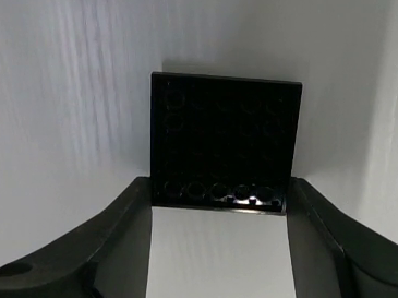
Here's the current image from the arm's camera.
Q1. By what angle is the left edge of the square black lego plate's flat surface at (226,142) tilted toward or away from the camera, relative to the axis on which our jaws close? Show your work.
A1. Normal (right, down, forward): x=-0.09, y=0.35, z=-0.93
Line between the fingertips: x=1.00, y=0.00, z=-0.06
Result: 2 deg away

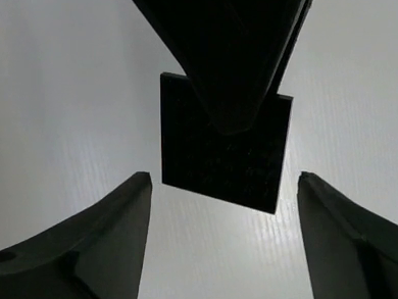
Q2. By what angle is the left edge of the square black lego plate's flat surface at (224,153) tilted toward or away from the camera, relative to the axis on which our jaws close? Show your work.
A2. Normal (right, down, forward): x=-0.33, y=0.39, z=-0.86
Line between the fingertips: x=1.00, y=0.00, z=-0.07
Result: 16 deg away

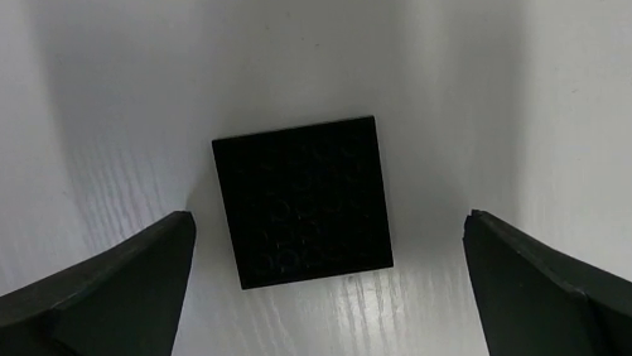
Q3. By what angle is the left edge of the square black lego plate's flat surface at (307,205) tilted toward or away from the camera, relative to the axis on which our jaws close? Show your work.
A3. Normal (right, down, forward): x=0.00, y=0.25, z=-0.97
Line between the fingertips: x=1.00, y=-0.01, z=-0.03
Result: 2 deg toward

